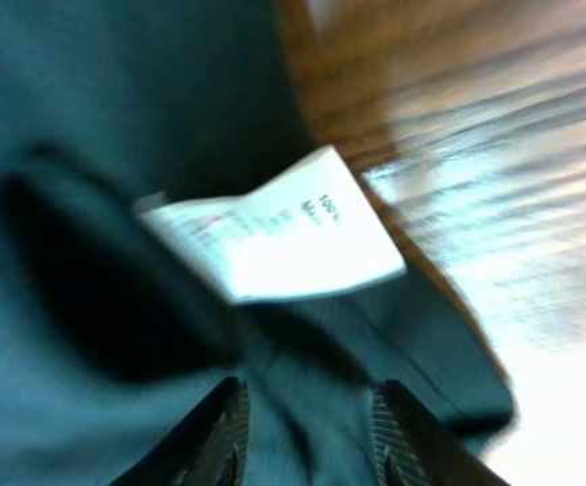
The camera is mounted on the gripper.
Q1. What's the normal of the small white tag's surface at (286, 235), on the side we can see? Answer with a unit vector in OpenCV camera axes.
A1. [-0.04, 0.64, -0.77]

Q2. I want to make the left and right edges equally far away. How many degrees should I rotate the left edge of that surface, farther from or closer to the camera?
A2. turn it 3° closer to the camera

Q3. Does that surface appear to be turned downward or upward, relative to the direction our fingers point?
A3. down

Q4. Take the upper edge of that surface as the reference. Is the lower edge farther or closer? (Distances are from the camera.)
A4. farther

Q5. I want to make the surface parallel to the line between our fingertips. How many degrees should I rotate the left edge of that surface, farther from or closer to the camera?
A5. 0°

